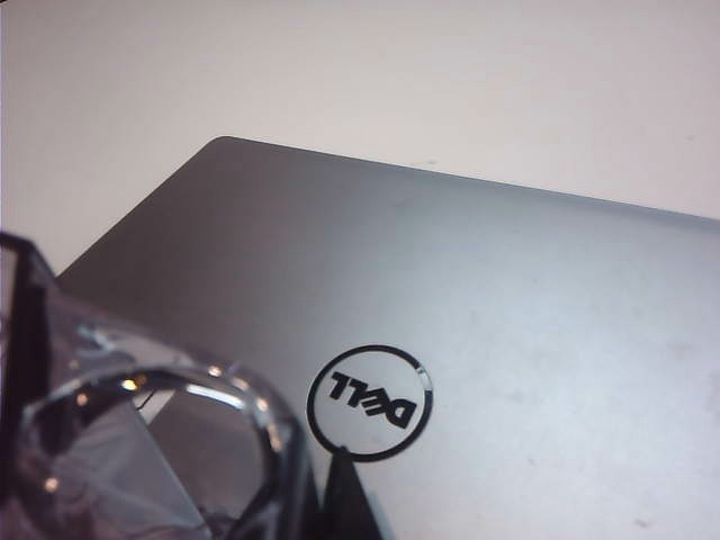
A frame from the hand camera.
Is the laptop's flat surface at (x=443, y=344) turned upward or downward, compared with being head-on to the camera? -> Upward
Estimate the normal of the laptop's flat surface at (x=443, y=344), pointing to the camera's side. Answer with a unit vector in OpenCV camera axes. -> (-0.19, -0.67, -0.72)
